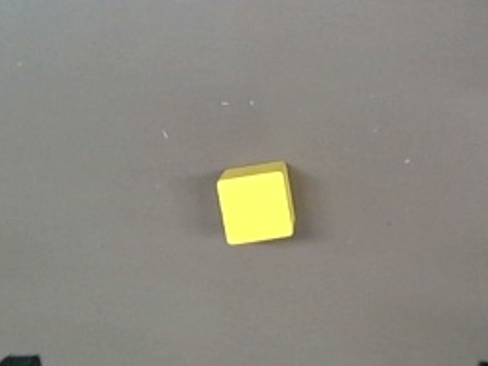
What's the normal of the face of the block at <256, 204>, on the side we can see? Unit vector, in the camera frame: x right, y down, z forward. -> (-0.11, 0.15, -0.98)
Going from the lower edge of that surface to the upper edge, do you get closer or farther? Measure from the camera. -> closer
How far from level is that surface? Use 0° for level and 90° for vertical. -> 3 deg
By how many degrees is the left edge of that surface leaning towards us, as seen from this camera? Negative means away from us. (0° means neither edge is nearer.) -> -6
